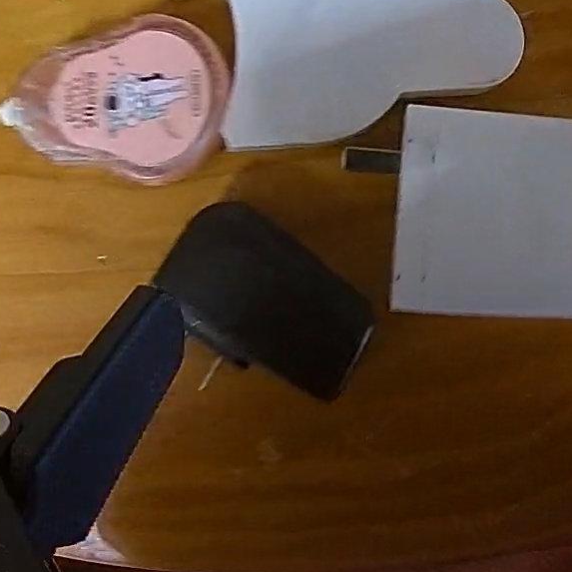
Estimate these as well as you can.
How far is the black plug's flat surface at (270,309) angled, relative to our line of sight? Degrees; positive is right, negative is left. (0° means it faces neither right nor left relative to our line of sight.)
-5
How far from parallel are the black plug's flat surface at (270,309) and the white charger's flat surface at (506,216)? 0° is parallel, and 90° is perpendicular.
5°
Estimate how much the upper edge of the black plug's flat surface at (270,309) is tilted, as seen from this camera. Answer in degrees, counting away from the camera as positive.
-9
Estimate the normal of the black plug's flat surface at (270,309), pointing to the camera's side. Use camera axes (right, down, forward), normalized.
x=-0.06, y=0.11, z=-0.99
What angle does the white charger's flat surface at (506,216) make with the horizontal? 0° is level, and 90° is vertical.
2°
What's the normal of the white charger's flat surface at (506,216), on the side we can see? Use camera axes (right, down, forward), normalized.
x=-0.11, y=0.19, z=-0.98
